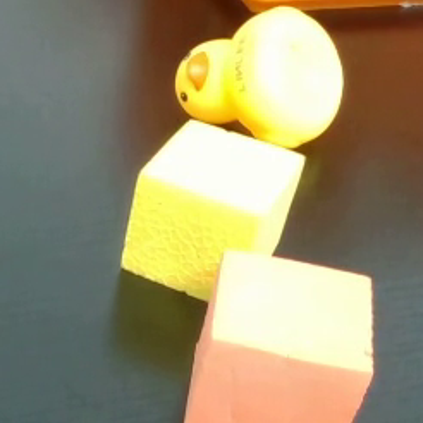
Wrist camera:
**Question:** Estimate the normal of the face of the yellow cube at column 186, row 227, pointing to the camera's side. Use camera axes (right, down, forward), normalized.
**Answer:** x=-0.37, y=0.46, z=-0.81

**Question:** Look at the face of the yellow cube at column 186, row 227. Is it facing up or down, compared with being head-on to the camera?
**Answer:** down

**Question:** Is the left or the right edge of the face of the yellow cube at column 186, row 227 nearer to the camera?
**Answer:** right

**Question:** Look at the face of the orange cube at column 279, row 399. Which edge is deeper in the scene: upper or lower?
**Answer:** lower

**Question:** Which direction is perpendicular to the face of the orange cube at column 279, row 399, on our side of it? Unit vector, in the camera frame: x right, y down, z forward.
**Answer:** x=-0.13, y=0.49, z=-0.86

